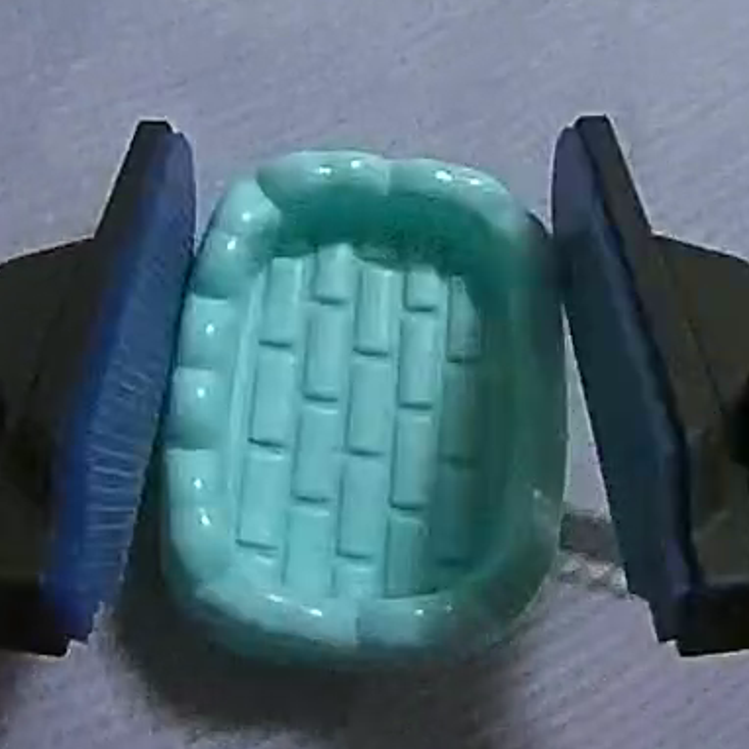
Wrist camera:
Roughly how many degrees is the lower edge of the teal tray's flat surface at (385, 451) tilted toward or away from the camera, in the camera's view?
Toward the camera by 11°.
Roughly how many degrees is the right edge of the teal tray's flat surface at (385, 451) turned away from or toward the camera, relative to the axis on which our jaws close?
Away from the camera by 1°.
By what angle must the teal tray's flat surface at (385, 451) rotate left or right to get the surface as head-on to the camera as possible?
Turn it left by 3°.
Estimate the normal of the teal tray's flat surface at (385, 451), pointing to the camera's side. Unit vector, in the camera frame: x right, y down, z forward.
x=0.04, y=-0.26, z=-0.96
